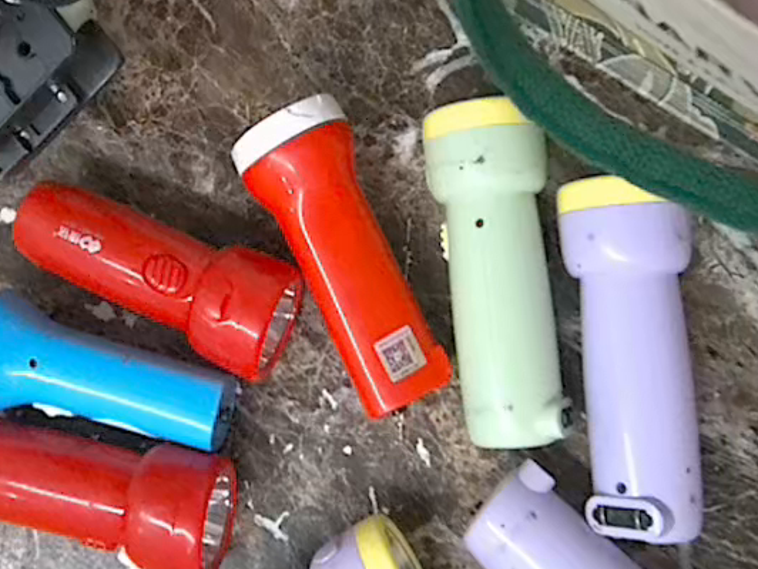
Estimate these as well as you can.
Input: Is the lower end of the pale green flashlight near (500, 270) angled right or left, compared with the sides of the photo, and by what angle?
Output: Right by 7 deg
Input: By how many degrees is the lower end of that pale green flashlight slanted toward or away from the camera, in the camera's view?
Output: Toward by 1 deg
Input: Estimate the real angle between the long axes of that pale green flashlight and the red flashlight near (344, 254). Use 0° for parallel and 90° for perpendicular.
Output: 20 deg
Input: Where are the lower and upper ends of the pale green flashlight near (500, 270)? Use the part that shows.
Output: (522, 448) and (478, 99)
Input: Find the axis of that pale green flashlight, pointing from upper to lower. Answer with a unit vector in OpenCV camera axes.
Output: (0.11, 0.99, -0.01)
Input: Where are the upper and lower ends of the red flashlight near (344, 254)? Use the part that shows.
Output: (277, 112) and (413, 401)
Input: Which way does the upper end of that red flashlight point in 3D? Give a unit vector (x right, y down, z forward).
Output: (-0.45, -0.89, -0.01)
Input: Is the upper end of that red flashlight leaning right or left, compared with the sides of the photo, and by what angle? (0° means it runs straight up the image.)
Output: Left by 25 deg
